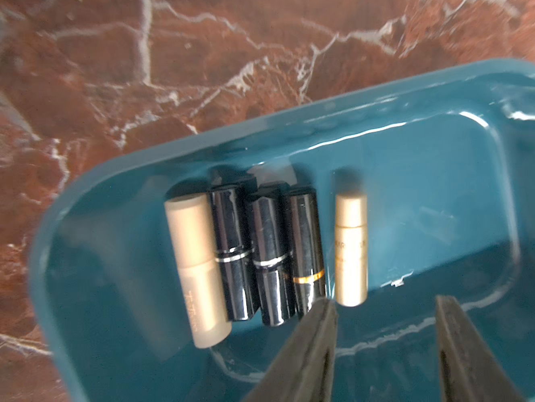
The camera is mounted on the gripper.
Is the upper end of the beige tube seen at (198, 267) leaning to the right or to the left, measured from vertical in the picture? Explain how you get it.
Ends: upper (186, 195); lower (211, 346)
Result: left
